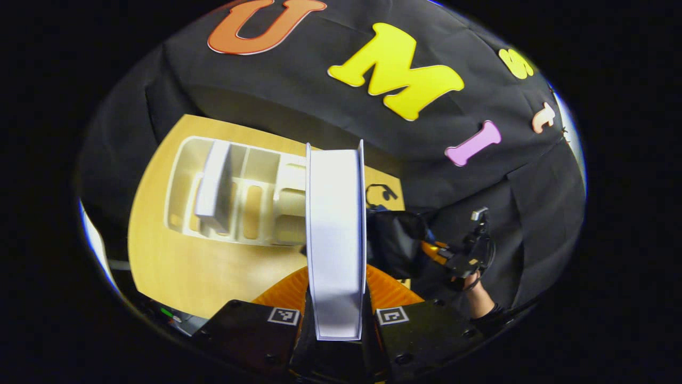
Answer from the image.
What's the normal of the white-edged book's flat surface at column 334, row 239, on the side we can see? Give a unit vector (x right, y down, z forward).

[0.05, -0.16, -0.99]

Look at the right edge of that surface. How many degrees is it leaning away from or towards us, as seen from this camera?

away by 1 deg

